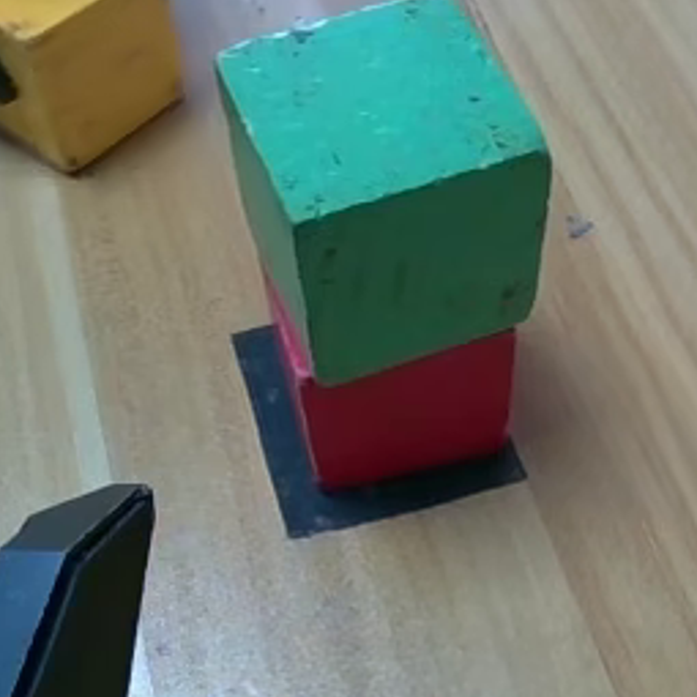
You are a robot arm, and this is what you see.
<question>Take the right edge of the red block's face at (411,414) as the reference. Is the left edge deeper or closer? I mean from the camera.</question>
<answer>closer</answer>
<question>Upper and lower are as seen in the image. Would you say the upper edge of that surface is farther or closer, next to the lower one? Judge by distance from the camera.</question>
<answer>closer</answer>
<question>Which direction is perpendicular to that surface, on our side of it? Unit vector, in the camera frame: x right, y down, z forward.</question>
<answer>x=0.23, y=0.76, z=-0.60</answer>
